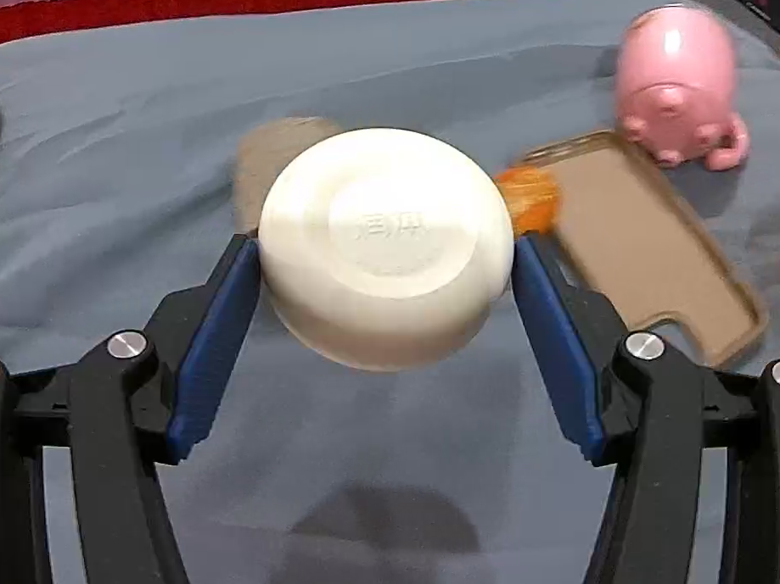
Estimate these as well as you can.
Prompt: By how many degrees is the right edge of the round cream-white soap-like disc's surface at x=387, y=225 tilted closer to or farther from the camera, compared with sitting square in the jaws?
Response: 3 degrees farther

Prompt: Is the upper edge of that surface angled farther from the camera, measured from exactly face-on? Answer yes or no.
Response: yes

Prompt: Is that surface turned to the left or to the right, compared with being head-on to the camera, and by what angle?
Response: 4 degrees right

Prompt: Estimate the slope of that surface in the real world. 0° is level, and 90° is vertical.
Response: 11 degrees

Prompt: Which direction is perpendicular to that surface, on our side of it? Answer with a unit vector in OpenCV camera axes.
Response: (0.07, -0.32, -0.94)

